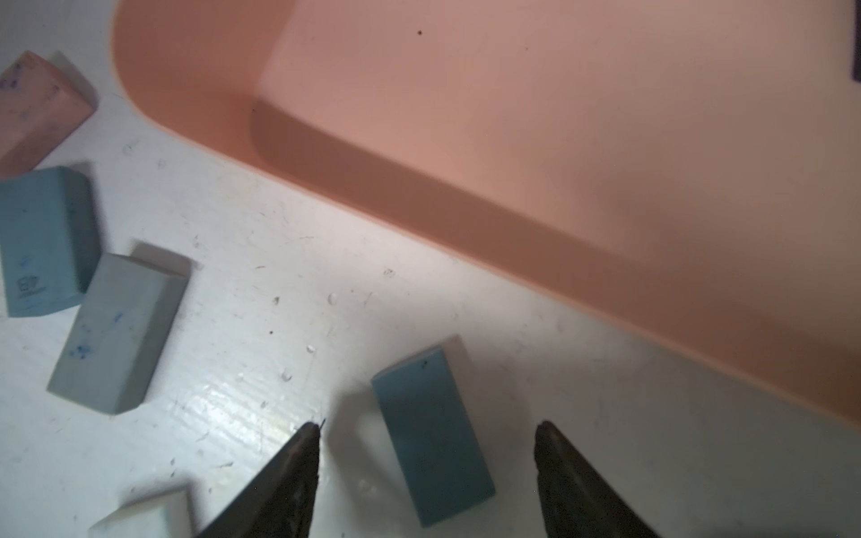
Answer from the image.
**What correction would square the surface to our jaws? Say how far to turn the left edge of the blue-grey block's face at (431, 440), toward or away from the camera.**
turn it 2 deg toward the camera

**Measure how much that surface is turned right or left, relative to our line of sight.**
2 deg left

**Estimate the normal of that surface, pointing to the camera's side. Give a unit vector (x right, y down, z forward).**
x=-0.03, y=-0.09, z=-1.00

